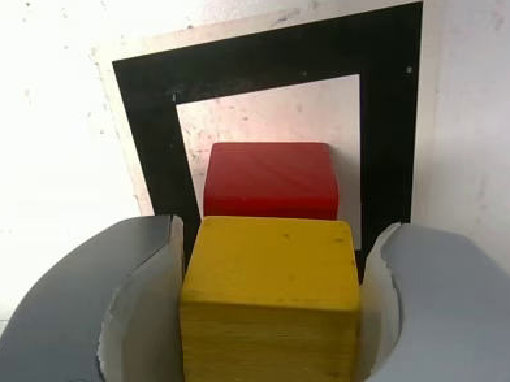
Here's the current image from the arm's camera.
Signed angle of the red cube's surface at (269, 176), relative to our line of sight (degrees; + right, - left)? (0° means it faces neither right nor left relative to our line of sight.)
2
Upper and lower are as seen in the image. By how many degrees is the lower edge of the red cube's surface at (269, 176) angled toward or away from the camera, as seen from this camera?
61° toward
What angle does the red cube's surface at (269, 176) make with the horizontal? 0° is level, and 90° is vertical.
88°
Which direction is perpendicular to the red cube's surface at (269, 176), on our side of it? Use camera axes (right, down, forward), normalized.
x=0.00, y=-0.86, z=-0.51
